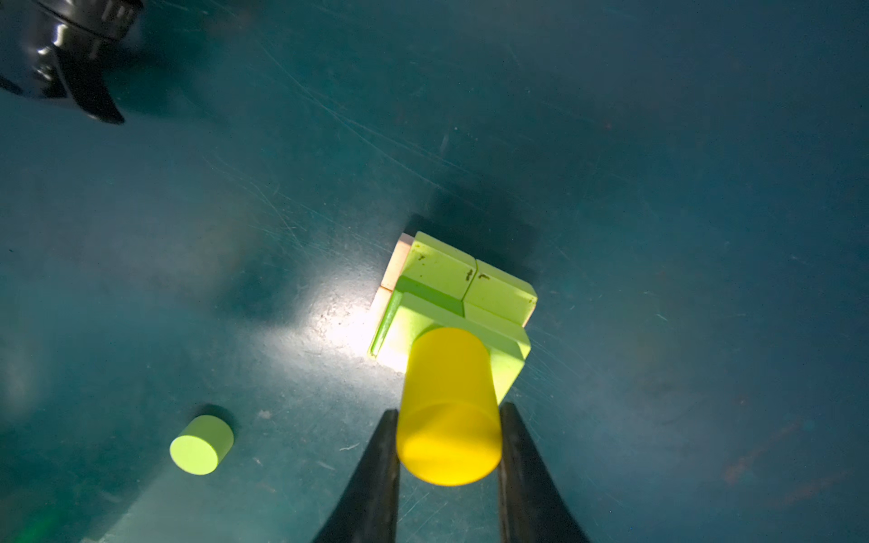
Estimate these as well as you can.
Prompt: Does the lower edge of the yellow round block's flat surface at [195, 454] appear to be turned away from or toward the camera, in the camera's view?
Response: Away from the camera.

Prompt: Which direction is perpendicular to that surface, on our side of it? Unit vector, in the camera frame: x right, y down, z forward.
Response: [-0.07, 0.34, -0.94]

